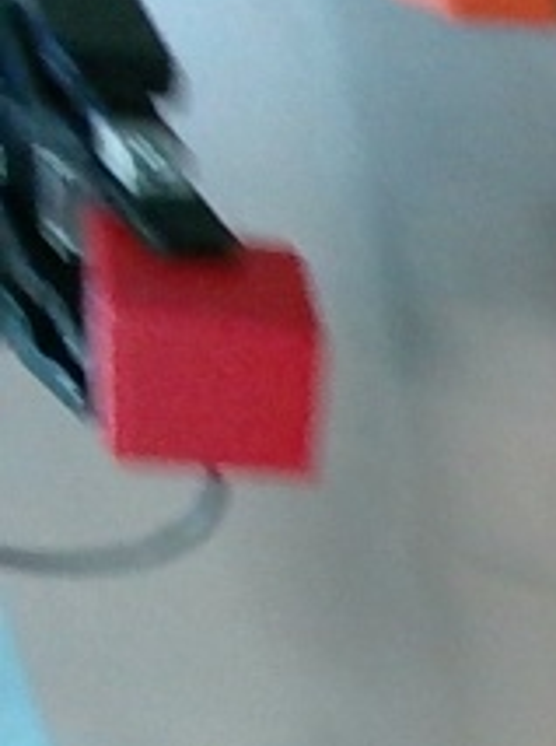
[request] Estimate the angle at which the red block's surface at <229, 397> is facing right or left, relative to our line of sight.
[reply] Left by 1 degree
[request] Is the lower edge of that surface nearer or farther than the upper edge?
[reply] Farther
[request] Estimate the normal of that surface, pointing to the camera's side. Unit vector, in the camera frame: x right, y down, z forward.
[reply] x=0.01, y=0.49, z=-0.87
